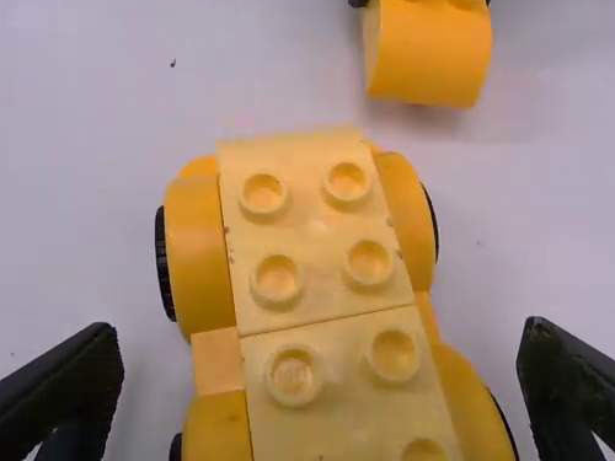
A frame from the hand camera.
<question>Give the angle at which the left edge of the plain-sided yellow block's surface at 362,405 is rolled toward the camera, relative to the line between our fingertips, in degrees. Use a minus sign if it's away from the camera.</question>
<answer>6</answer>
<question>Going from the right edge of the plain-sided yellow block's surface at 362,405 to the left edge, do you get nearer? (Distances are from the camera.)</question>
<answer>Yes</answer>
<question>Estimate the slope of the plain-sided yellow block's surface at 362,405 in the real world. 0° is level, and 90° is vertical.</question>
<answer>1°</answer>
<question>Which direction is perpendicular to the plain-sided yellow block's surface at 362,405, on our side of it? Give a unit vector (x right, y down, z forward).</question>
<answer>(0.08, -0.39, -0.92)</answer>
